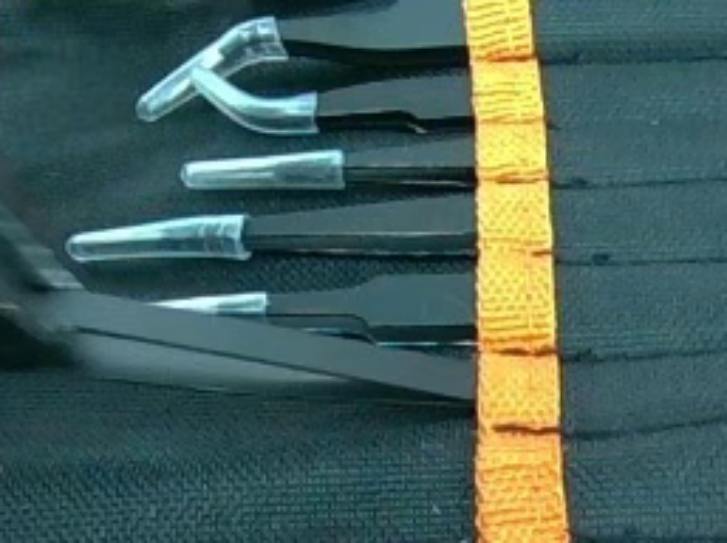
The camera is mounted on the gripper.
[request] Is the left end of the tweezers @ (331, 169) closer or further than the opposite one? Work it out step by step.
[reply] Ends: left (181, 177); right (475, 162)
Axis, right to left (right, down, forward): x=-0.98, y=0.07, z=0.17
Result: Further
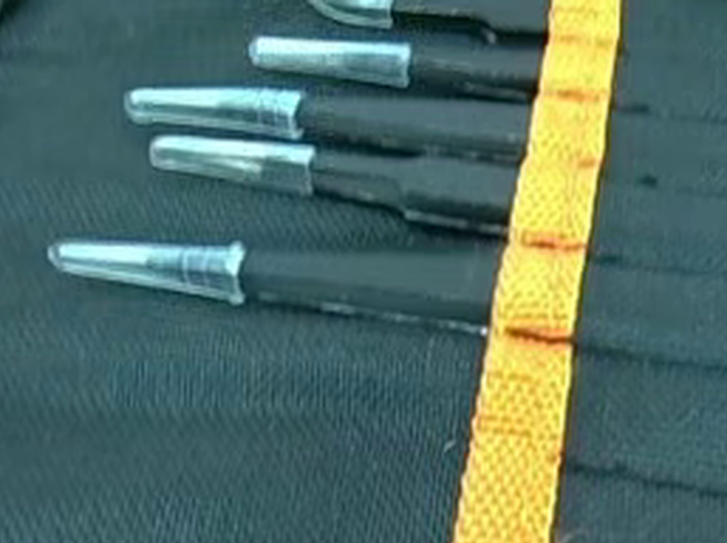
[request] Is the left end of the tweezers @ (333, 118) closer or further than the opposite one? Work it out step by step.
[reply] Ends: left (126, 103); right (529, 133)
Axis, right to left (right, down, forward): x=-0.97, y=-0.06, z=0.24
Result: Further
